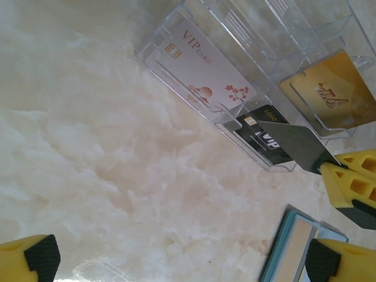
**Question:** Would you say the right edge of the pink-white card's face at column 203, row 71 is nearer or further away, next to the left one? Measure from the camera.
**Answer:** nearer

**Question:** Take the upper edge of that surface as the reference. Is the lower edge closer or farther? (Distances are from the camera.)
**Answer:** farther

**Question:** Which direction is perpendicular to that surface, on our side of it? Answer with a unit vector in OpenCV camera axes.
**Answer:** (-0.21, 0.77, -0.60)

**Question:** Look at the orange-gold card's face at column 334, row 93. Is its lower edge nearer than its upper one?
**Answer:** no

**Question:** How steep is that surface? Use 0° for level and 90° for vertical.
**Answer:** 63°

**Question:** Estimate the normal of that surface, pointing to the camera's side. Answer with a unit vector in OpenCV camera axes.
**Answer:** (-0.23, 0.77, -0.60)

